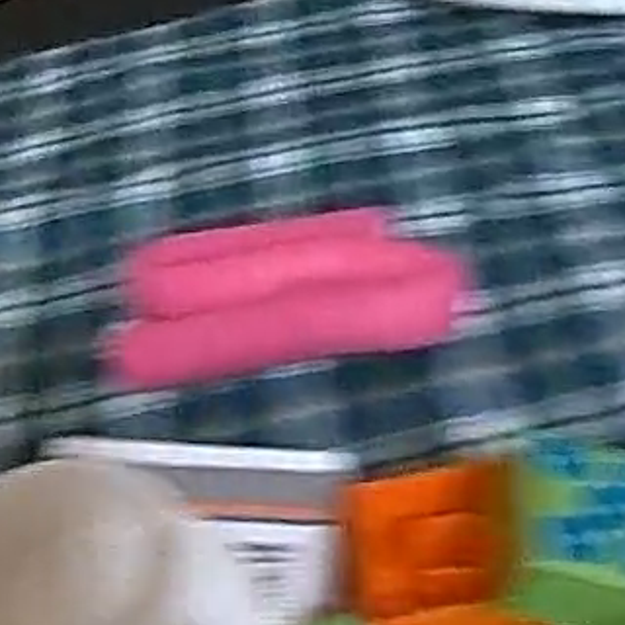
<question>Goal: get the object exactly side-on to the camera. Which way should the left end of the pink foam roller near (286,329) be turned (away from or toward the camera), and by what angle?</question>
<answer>turn it toward the camera by 7°</answer>
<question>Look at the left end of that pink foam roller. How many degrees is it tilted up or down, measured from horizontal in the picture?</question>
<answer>down by 12°</answer>
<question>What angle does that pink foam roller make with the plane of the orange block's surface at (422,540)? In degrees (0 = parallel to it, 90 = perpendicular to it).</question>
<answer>5°</answer>
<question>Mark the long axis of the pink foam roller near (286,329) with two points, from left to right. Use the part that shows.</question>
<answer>(104,369) and (469,292)</answer>
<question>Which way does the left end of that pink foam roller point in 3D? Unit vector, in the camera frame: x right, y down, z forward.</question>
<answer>x=-0.98, y=0.20, z=0.10</answer>
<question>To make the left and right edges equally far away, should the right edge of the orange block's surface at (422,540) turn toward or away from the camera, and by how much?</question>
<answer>turn it away from the camera by 5°</answer>
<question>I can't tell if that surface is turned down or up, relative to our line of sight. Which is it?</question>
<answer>up</answer>
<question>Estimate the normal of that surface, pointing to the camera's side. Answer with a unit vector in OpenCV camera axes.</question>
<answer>x=-0.13, y=-0.71, z=-0.70</answer>
